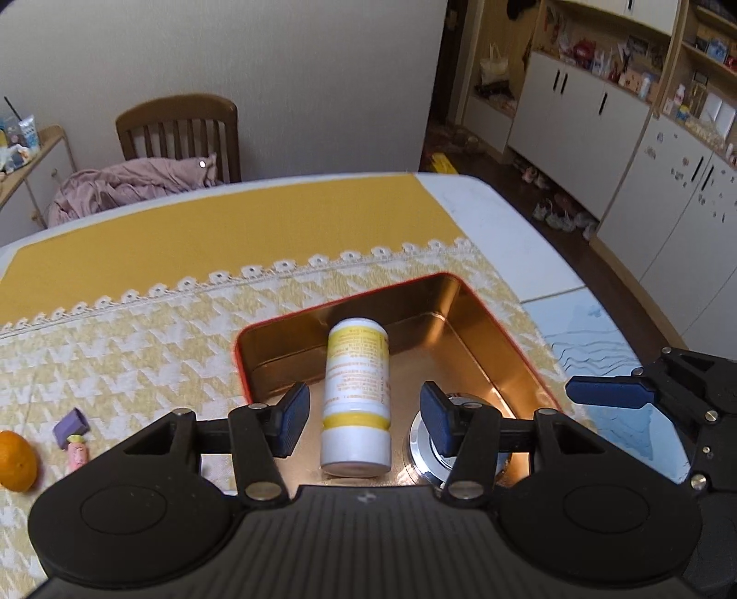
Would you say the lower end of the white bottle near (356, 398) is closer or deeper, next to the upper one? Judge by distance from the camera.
Closer
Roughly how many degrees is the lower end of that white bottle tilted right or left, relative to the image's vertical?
0°
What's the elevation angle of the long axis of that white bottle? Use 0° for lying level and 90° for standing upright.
0°
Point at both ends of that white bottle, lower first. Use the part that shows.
(357, 477) and (356, 318)
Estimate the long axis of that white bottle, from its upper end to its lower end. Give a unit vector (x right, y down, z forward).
(0.02, 0.75, -0.66)
